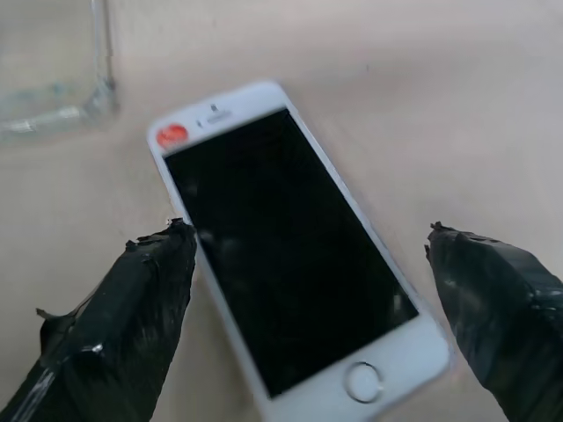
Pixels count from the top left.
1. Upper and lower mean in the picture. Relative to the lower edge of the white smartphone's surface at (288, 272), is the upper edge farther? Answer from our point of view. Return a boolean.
true
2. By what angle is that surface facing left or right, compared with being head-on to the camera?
2 degrees right
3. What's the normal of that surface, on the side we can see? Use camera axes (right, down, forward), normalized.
x=0.02, y=-0.45, z=-0.89
